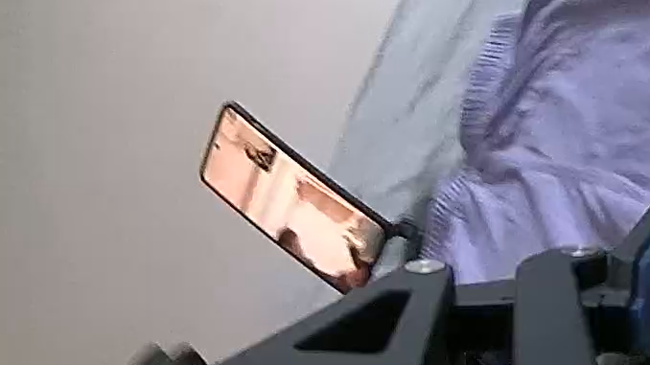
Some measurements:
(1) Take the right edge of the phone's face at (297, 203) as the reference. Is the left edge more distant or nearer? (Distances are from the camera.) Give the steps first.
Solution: Normal (right, down, forward): [-0.47, 0.29, -0.83]
Result: More distant
